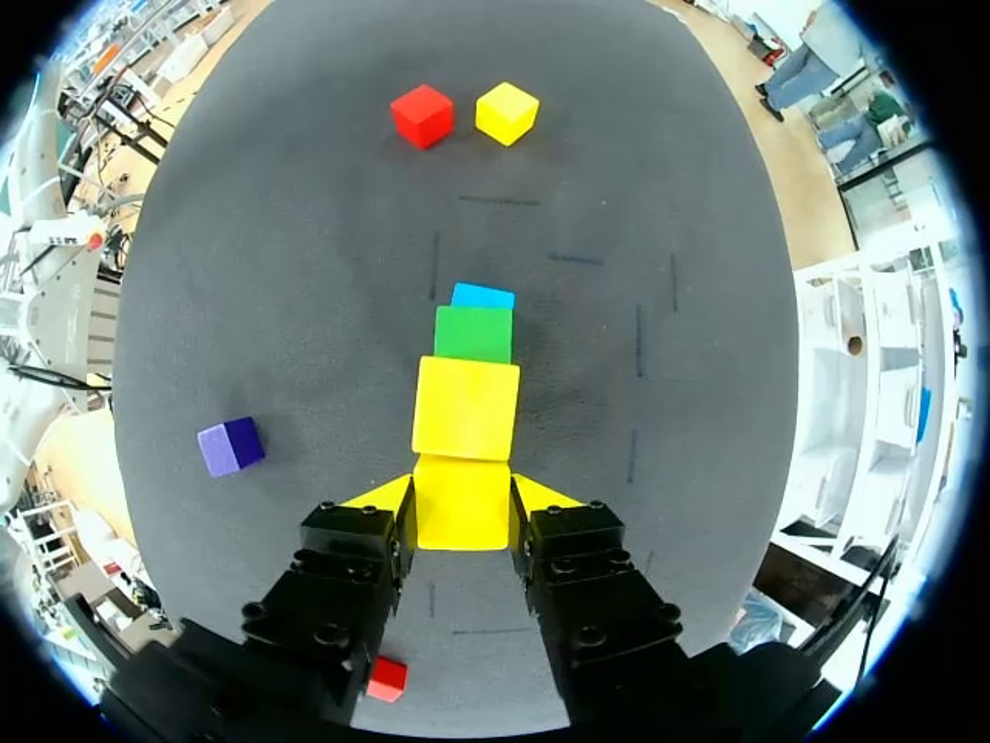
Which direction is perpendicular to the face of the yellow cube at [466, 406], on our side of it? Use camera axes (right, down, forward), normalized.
x=0.09, y=0.00, z=-1.00
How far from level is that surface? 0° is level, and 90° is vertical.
0°.
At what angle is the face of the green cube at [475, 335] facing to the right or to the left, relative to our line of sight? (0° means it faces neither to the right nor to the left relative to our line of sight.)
2° right.
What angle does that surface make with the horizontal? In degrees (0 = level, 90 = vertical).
1°.
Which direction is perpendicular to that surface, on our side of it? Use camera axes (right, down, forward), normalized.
x=0.10, y=0.03, z=-0.99
